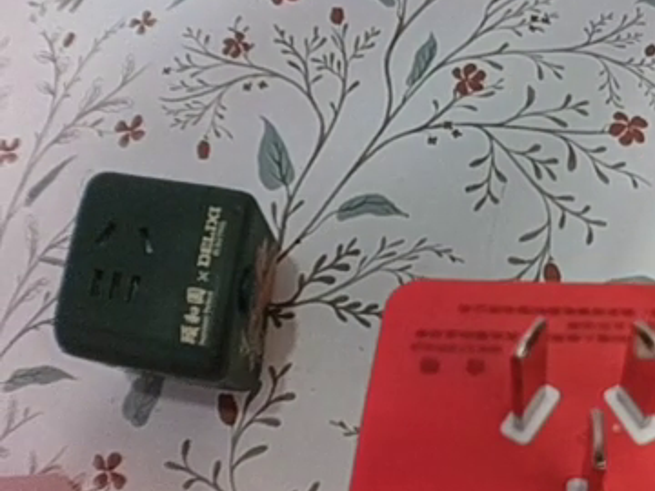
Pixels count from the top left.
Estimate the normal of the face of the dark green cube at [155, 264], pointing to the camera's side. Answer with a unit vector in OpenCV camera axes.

[-0.09, -0.29, -0.95]

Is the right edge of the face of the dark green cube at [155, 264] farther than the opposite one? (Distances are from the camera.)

Nope

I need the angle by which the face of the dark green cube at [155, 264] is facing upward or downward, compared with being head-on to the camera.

Upward by 16 deg

